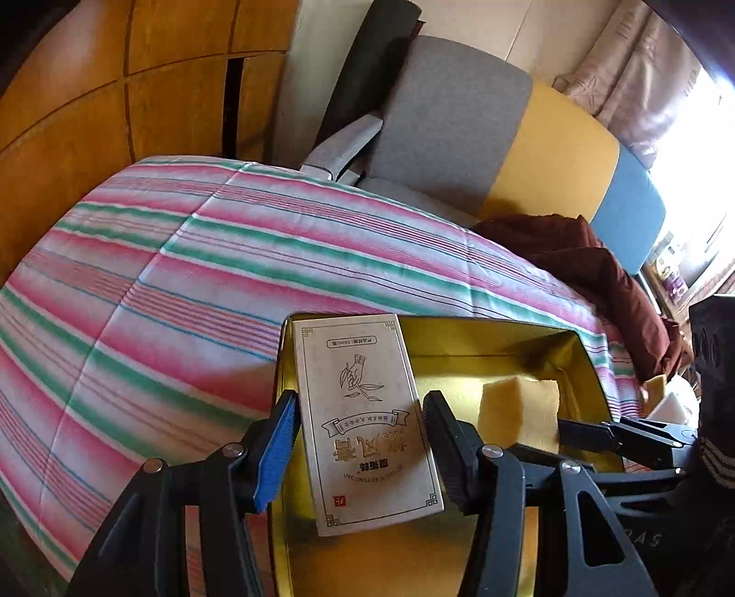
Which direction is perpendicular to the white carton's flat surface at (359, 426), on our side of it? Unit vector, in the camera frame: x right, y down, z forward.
[0.11, -0.58, -0.80]
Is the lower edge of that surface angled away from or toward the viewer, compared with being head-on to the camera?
Toward the viewer.
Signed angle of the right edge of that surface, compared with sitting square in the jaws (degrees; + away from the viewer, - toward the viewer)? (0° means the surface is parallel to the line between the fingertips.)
4
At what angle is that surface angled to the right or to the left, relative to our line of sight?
To the right by 5°.
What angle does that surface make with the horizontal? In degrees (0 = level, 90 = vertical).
10°.
